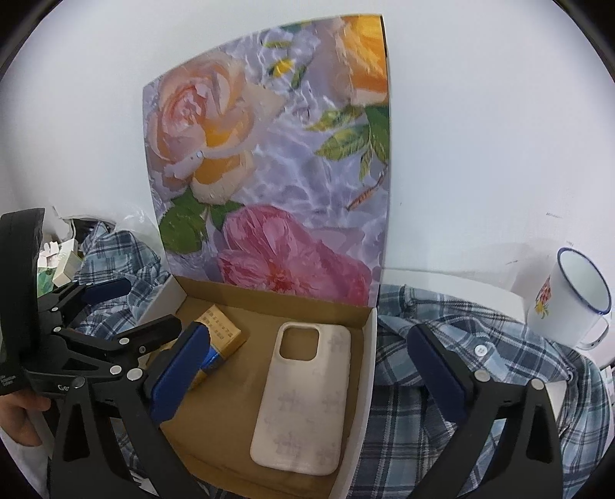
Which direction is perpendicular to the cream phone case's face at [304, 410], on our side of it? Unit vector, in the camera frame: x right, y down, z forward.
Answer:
[-0.11, -0.76, -0.64]
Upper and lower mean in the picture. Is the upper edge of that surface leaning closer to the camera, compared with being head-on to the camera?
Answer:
Nope
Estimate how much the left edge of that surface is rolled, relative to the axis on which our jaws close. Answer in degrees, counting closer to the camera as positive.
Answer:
-7
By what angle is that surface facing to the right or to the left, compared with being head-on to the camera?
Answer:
Left by 7°
